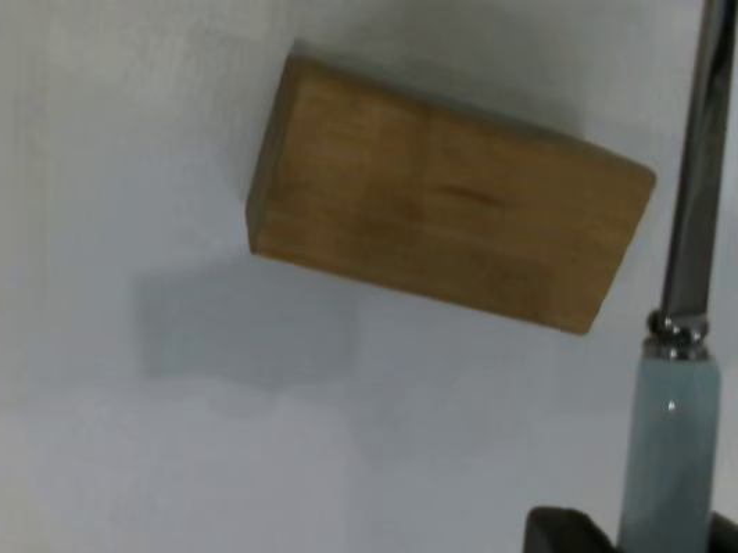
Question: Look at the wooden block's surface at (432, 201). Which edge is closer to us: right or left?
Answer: Left.

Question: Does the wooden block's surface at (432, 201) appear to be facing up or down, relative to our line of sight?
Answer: Down.

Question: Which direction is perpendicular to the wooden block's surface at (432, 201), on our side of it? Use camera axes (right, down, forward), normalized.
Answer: x=0.18, y=0.28, z=-0.94

